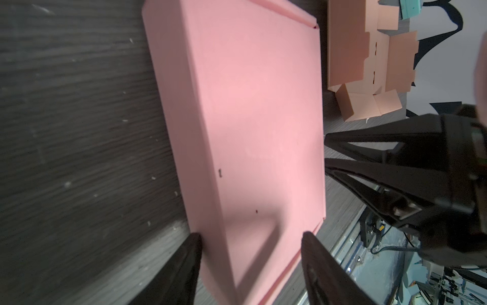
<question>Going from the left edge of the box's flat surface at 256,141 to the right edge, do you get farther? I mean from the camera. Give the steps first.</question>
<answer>Normal (right, down, forward): x=0.64, y=0.07, z=-0.76
Result: yes</answer>
